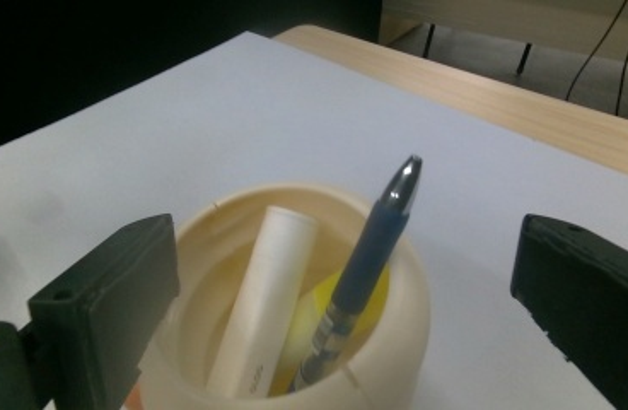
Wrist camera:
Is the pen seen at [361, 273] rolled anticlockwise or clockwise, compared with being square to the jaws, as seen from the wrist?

Clockwise.

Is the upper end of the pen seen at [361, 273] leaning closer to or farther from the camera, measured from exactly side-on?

Closer.

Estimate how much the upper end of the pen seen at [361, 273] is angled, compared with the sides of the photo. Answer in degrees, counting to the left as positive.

-26

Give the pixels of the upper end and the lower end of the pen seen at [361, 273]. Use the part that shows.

[417, 156] and [301, 399]

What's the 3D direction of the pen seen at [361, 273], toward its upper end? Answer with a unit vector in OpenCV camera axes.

[0.34, -0.87, -0.34]

